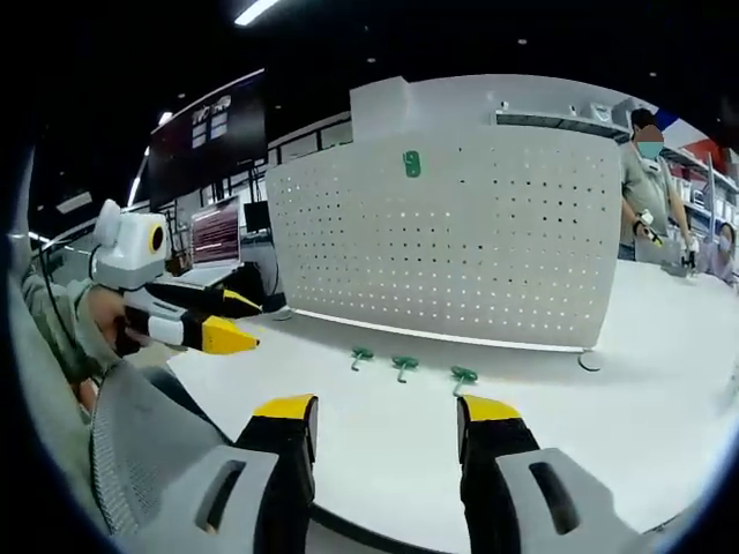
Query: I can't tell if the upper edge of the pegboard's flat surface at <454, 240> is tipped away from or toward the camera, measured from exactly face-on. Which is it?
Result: toward
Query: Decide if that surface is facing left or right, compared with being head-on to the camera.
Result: left
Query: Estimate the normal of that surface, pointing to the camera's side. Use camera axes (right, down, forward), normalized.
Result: x=-0.48, y=0.33, z=-0.82
